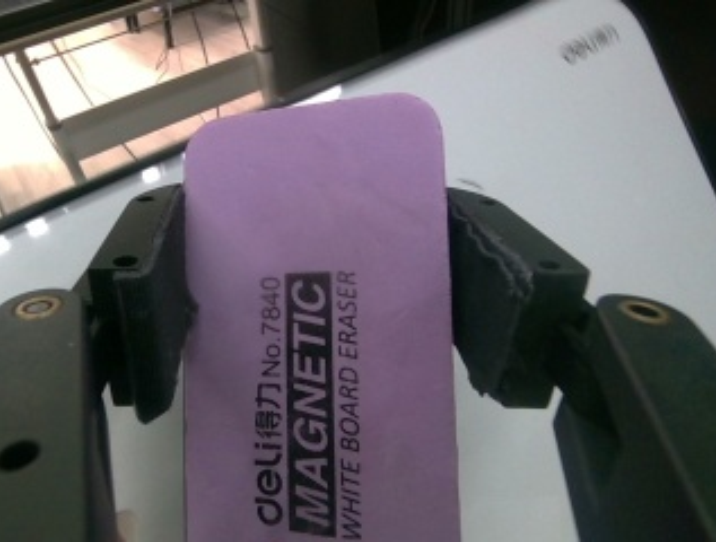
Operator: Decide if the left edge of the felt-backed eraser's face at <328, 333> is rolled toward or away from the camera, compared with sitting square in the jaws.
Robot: away
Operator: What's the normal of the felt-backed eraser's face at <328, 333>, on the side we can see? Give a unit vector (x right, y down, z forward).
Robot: x=0.00, y=-0.05, z=-1.00
